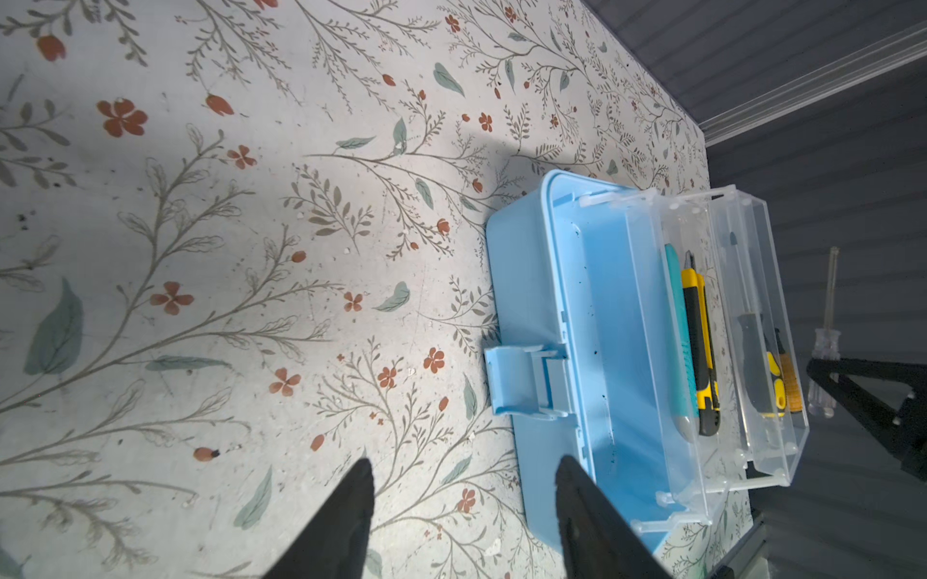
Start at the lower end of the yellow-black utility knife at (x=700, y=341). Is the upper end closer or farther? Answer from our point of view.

Farther.

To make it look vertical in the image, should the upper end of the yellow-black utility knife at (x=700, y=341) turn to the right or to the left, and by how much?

Turn it 7° to the right.

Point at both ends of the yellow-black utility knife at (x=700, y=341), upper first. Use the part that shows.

(x=689, y=253) and (x=713, y=436)

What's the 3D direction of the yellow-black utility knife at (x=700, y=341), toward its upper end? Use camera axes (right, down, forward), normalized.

[0.08, -0.95, 0.29]

